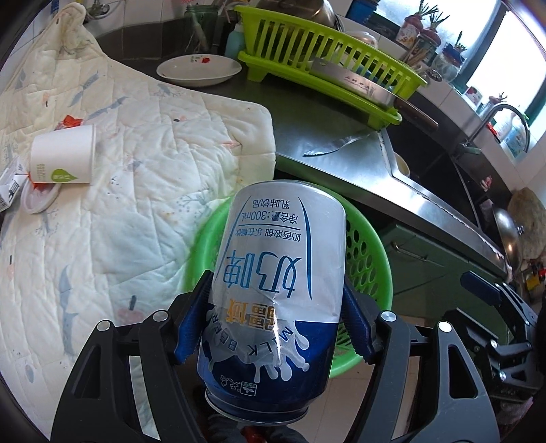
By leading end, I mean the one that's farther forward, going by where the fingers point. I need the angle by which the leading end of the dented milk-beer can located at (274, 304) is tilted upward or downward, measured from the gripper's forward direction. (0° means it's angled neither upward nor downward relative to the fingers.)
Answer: 52° up
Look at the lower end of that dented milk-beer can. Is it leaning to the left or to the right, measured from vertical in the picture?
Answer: Left
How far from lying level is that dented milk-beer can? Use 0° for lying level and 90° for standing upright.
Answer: 10°
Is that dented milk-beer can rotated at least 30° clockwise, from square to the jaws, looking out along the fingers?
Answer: No
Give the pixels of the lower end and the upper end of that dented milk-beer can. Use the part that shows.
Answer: (249, 423) and (296, 181)
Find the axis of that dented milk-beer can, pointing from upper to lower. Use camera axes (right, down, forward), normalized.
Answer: x=-0.19, y=0.91, z=-0.38
